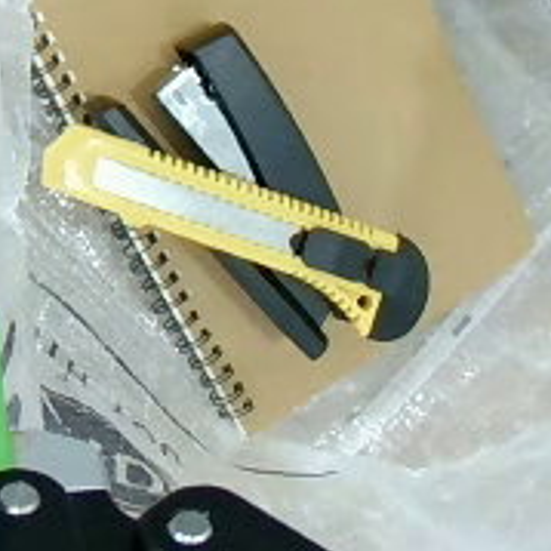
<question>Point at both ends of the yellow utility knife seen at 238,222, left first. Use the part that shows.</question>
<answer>48,146 and 428,297</answer>
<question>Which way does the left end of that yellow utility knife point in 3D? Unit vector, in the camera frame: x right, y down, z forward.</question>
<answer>[-0.80, -0.31, -0.51]</answer>
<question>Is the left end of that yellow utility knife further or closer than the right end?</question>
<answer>Closer.</answer>
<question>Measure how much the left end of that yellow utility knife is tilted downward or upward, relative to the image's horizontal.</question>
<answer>22° up.</answer>
